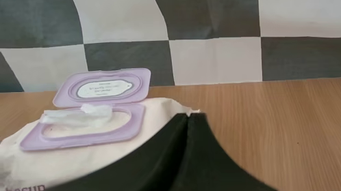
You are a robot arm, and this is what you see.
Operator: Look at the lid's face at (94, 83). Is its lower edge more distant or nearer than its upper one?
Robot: Nearer.
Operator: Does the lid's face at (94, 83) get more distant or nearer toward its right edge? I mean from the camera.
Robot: Nearer.
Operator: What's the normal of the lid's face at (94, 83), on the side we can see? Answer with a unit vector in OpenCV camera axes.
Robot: (-0.08, -0.76, -0.64)
